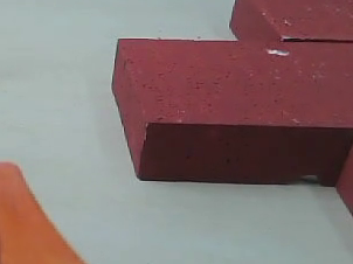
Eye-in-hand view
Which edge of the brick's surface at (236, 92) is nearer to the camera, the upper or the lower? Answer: The lower edge.
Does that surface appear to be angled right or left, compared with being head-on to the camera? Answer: Right.
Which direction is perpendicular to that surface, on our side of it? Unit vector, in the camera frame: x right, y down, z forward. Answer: [0.18, -0.80, -0.57]
